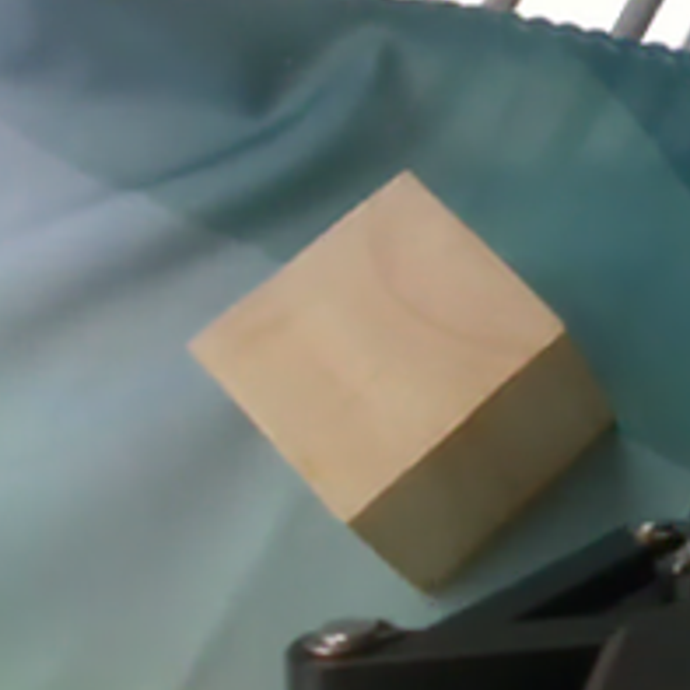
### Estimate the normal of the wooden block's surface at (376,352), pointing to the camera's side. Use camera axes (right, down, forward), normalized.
[-0.31, -0.39, -0.87]

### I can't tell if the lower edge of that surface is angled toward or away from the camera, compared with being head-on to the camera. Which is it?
Toward.

